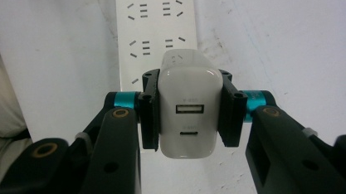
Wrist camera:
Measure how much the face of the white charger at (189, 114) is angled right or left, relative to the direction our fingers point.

0°

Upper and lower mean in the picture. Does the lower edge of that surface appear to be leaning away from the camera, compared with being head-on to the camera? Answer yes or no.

Yes

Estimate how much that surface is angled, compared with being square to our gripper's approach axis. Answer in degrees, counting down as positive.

1

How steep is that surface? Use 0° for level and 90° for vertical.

21°

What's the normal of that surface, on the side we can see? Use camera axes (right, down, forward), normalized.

(0.02, 0.34, -0.94)

